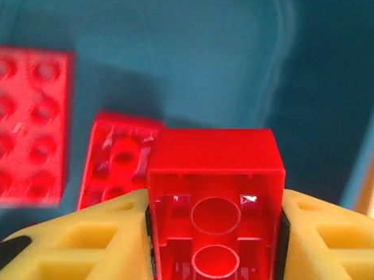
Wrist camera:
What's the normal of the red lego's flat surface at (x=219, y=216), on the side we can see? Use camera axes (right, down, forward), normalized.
[-0.08, 0.41, -0.91]
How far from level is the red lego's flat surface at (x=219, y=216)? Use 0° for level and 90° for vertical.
16°
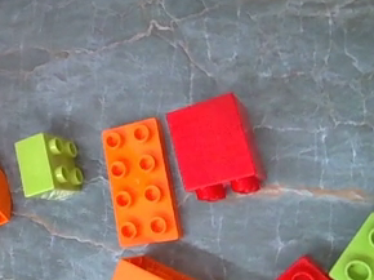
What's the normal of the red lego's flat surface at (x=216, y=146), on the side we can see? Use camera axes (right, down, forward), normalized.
[-0.28, -0.14, -0.95]
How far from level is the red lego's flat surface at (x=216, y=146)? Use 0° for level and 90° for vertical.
1°
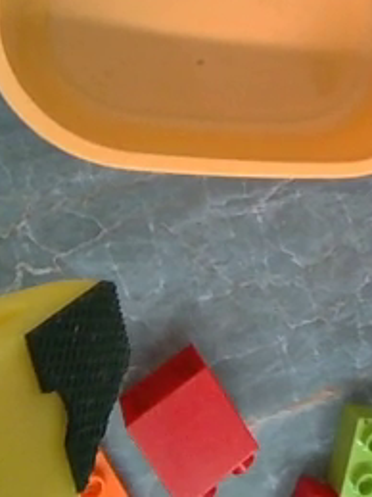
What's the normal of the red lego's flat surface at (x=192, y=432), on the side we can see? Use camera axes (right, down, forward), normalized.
[0.14, 0.14, -0.98]
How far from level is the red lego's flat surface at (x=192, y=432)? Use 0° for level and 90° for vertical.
2°
